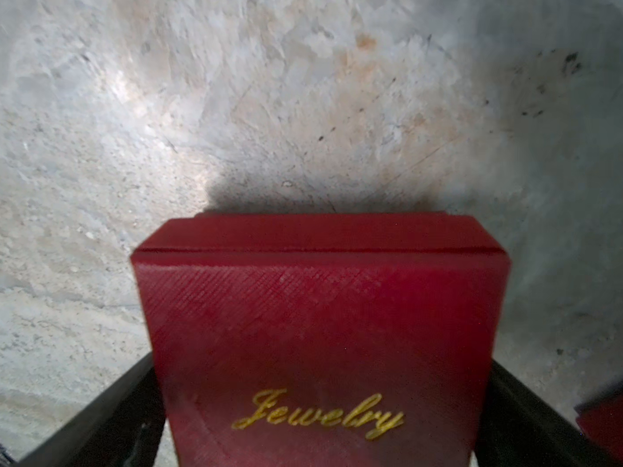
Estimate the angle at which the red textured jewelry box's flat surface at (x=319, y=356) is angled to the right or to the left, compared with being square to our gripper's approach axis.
1 deg to the left.
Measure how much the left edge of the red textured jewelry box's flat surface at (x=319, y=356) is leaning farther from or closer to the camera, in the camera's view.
1 deg closer to the camera.
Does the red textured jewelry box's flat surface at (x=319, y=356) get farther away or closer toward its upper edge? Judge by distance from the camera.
Closer.
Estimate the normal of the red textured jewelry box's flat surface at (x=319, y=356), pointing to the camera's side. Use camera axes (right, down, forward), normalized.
x=-0.01, y=0.40, z=-0.92
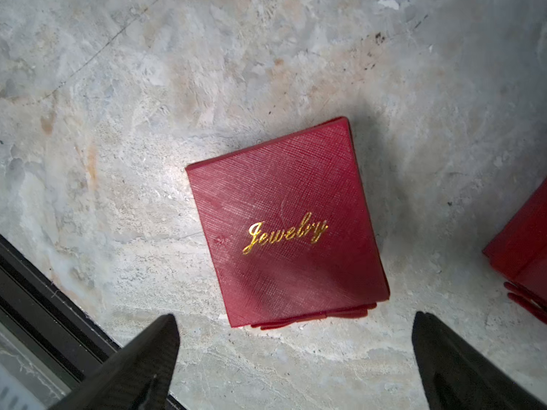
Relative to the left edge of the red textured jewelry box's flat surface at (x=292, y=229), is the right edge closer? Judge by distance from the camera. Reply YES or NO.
YES
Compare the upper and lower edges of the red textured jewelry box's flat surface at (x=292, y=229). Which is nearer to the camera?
The upper edge.
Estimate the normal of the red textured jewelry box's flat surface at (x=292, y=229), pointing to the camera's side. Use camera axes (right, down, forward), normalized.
x=-0.21, y=0.20, z=-0.96
